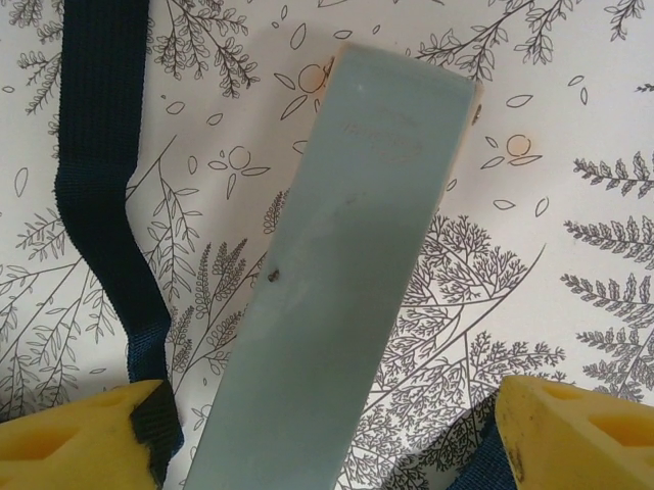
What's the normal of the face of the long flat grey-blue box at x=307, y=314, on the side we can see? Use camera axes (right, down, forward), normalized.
[-0.10, 0.06, -0.99]
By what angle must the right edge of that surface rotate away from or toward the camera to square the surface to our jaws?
turn it 5 degrees away from the camera
